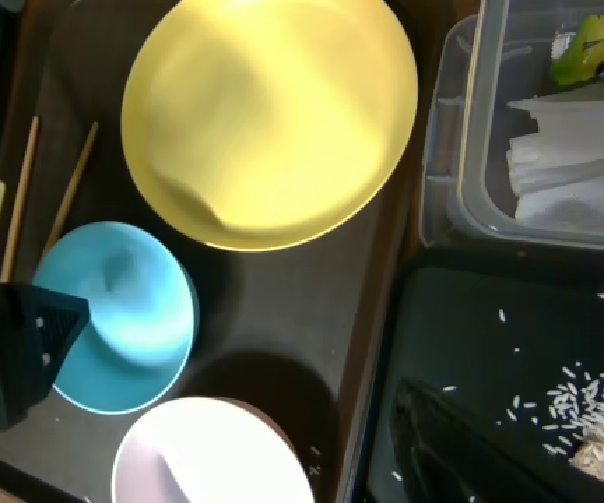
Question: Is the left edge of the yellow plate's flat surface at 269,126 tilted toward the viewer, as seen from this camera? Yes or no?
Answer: No.

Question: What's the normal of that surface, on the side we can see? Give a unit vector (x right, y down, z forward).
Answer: [-0.10, -0.05, -0.99]

